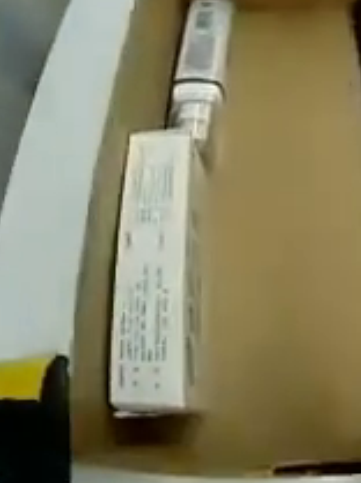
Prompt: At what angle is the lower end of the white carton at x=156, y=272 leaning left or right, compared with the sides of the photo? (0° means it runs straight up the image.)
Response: 2° left

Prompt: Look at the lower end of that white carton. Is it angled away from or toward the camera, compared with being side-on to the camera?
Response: Toward the camera

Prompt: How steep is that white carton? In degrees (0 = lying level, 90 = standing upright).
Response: 1°

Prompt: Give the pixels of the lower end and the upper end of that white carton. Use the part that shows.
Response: x=156, y=415 and x=164, y=129

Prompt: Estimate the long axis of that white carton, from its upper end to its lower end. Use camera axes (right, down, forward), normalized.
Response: (-0.03, 0.93, -0.36)

